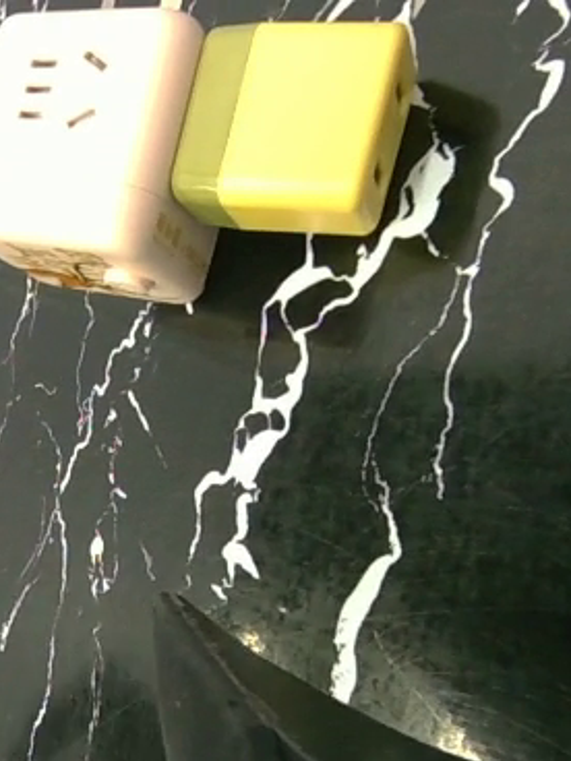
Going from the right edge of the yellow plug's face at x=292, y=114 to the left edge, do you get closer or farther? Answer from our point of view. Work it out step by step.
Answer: Normal (right, down, forward): [-0.21, -0.19, -0.96]
Result: Farther
